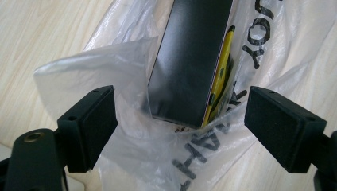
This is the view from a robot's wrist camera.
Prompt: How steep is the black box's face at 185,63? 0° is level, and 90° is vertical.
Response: 2°.

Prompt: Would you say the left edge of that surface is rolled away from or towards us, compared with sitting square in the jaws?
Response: Away.

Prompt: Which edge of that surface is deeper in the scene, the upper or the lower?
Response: Upper.

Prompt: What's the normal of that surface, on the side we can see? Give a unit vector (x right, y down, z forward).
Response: x=-0.16, y=-0.16, z=-0.97

